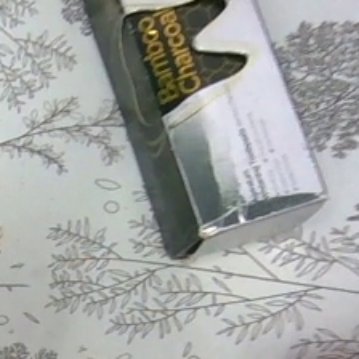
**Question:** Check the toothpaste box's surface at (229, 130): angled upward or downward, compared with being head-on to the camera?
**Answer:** upward

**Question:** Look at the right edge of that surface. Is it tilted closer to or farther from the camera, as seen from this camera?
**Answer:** farther from the camera

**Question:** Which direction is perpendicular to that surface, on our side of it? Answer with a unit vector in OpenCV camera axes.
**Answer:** x=0.16, y=-0.33, z=-0.93

